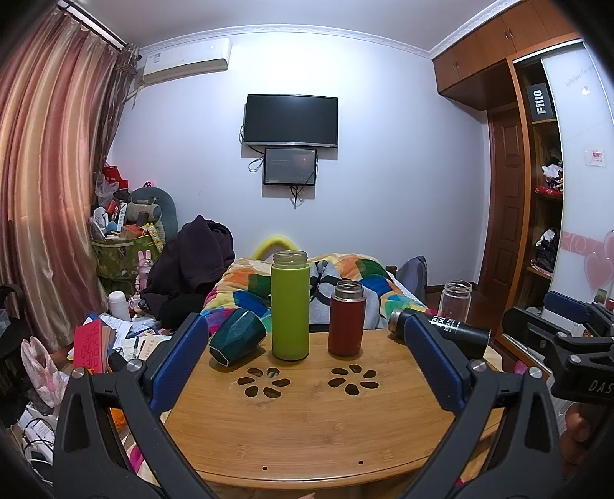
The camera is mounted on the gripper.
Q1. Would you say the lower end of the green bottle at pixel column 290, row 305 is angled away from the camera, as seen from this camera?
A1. yes

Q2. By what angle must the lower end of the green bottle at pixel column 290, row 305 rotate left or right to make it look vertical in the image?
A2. turn it left by 1°

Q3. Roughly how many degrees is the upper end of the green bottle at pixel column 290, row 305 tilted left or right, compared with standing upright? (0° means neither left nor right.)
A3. left by 1°

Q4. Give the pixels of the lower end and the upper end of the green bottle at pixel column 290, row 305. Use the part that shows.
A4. column 291, row 360 and column 289, row 250

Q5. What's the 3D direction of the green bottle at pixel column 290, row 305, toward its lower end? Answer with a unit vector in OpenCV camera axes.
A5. [-0.01, 0.99, 0.15]

